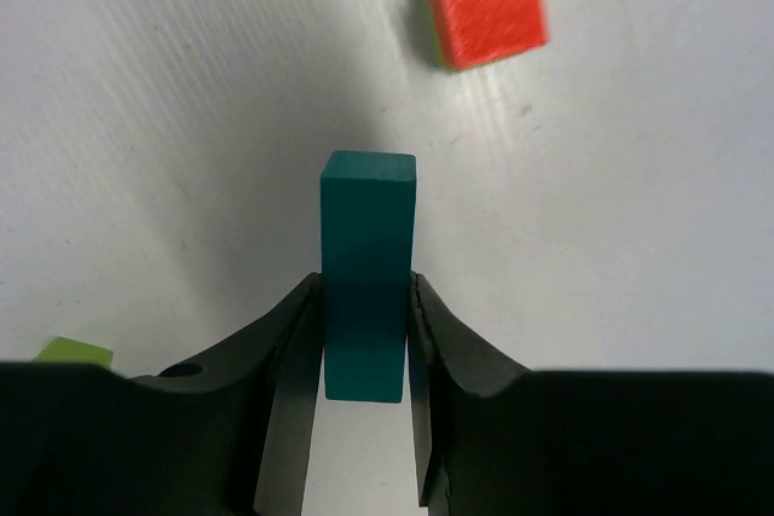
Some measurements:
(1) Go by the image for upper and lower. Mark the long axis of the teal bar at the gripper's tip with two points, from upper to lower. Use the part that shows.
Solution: <369, 152> and <359, 401>
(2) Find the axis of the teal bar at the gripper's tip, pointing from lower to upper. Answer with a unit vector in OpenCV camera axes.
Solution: (0.05, -0.89, -0.46)
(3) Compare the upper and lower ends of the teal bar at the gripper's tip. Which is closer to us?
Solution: upper
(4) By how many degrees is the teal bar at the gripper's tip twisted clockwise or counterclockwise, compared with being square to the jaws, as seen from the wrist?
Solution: 3 deg CW
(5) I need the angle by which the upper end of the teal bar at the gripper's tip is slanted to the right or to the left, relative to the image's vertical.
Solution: 2 deg right
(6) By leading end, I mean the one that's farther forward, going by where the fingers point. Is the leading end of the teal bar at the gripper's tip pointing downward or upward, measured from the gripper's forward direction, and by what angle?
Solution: 63 deg up
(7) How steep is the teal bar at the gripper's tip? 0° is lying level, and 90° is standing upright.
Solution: 2 deg
